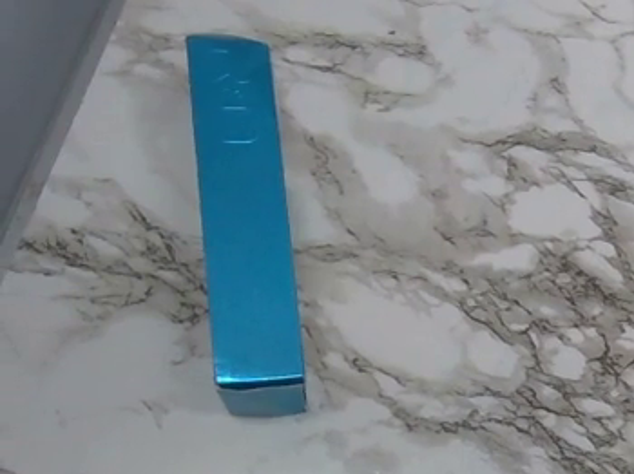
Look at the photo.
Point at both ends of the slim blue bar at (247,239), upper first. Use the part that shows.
(227,36) and (264,417)
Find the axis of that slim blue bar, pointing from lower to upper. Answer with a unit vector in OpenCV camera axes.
[-0.06, -0.88, 0.47]
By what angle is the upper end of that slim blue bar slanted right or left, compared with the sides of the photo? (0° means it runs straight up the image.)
left by 6 deg
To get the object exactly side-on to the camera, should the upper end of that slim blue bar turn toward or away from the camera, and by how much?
turn it toward the camera by 30 deg
